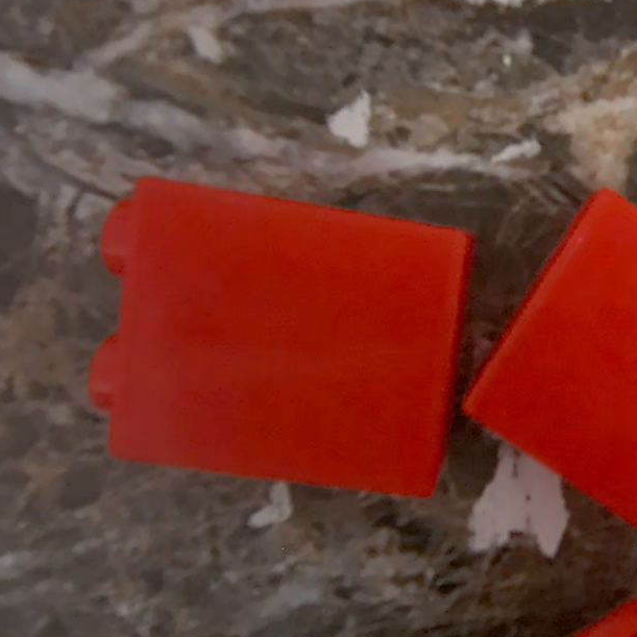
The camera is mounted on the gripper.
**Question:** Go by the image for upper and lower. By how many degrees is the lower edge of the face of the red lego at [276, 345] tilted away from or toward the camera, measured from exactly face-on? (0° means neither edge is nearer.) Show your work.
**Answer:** Normal (right, down, forward): x=-0.29, y=0.13, z=-0.95
Result: Away by 10°

